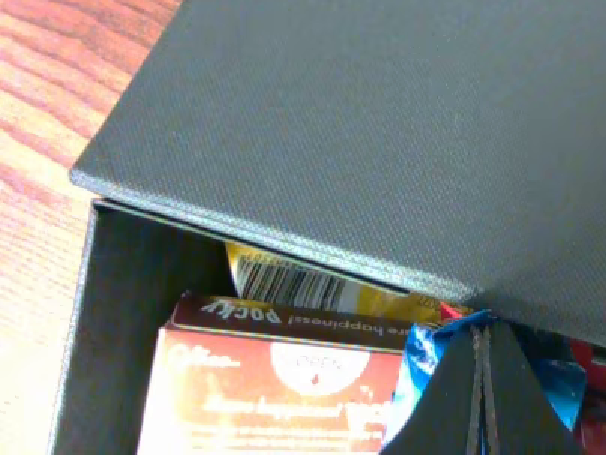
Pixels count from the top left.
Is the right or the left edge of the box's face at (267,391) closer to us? The right edge.
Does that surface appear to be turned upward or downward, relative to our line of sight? Downward.
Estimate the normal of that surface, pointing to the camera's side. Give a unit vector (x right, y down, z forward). [-0.15, 0.13, -0.98]
